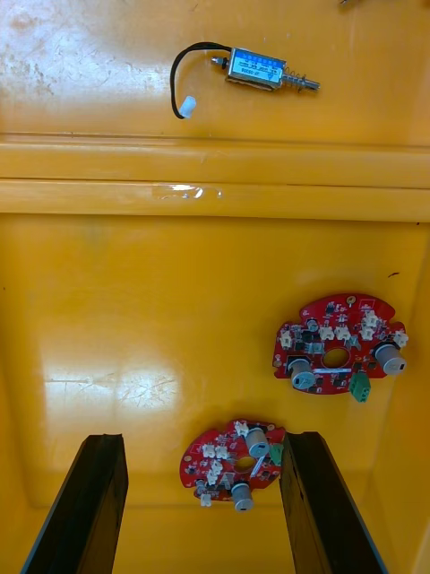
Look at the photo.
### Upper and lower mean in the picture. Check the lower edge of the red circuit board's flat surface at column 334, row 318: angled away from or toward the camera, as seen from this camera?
away

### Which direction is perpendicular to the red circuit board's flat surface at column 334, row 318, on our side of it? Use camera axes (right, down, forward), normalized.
(0.05, 0.49, -0.87)

